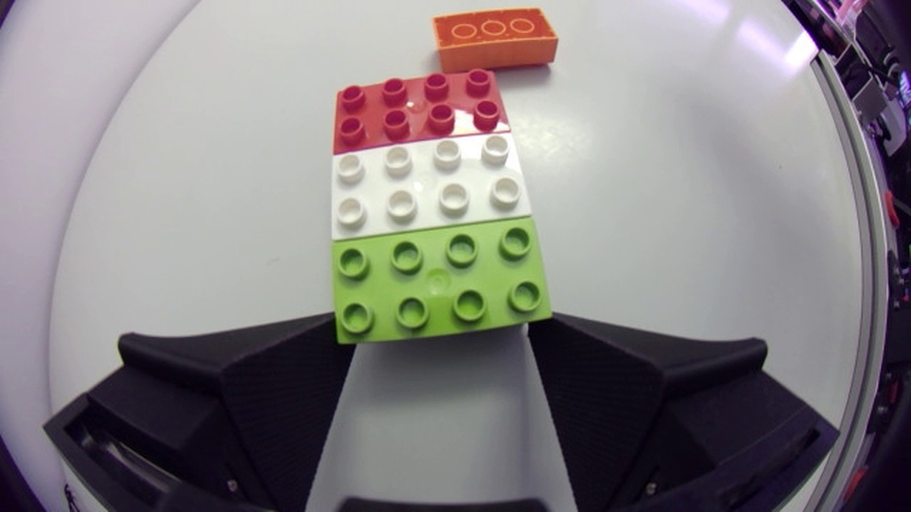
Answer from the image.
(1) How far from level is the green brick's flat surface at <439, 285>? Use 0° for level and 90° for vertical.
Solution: 4 degrees.
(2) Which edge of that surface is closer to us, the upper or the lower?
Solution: Lower.
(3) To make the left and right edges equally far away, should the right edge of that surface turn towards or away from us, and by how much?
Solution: Turn it away from us by 3 degrees.
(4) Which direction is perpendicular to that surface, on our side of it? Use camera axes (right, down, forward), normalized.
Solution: [0.00, -0.23, -0.97]
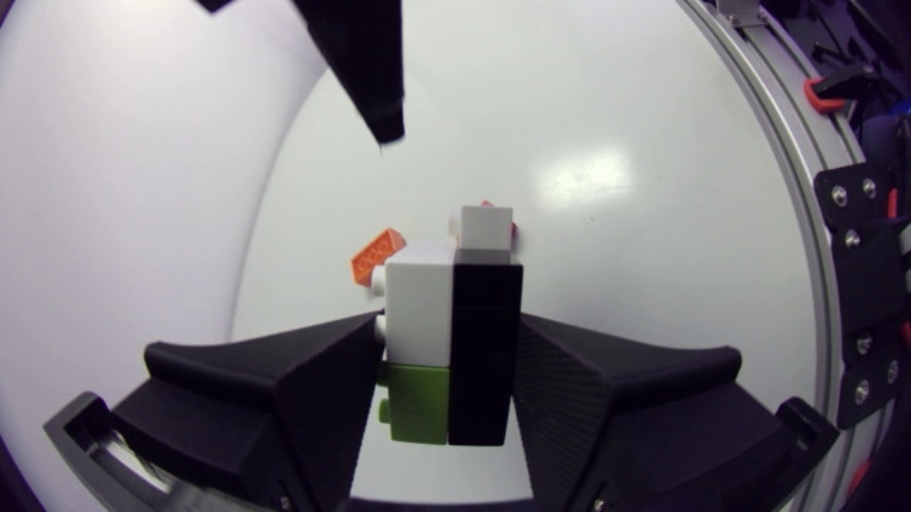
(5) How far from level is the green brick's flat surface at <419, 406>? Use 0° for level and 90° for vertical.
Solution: 42 degrees.
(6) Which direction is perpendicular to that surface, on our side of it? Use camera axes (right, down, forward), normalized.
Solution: [-0.04, 0.18, -0.98]
